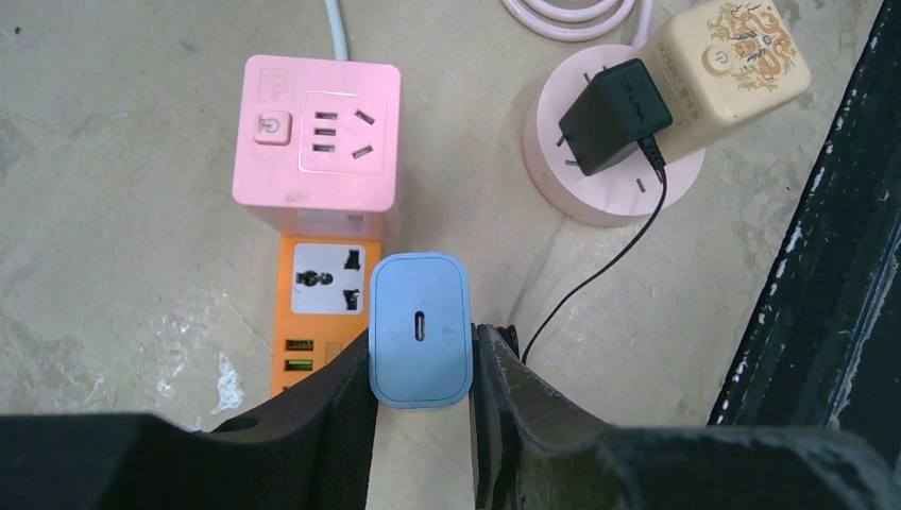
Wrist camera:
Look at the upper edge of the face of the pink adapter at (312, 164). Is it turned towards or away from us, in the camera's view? away
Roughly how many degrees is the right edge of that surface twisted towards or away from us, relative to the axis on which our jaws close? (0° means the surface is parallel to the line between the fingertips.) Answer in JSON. {"direction": "away", "degrees": 6}
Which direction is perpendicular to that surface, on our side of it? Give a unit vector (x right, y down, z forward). x=0.11, y=-0.12, z=-0.99
